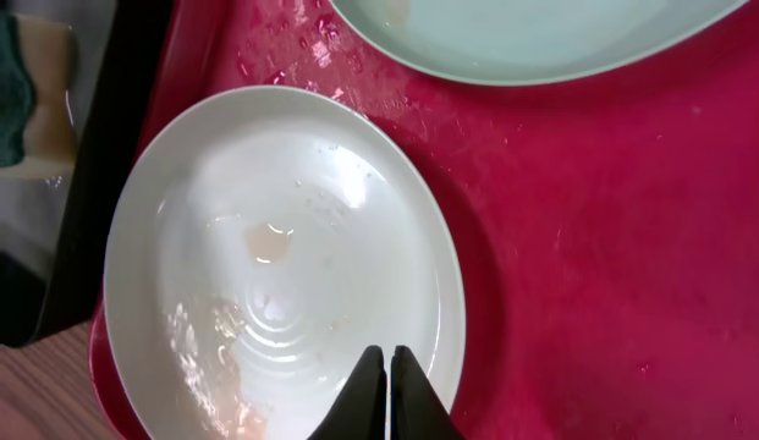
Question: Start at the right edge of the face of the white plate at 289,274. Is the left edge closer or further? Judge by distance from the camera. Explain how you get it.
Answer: Normal (right, down, forward): [-0.37, 0.03, -0.93]
Result: Further

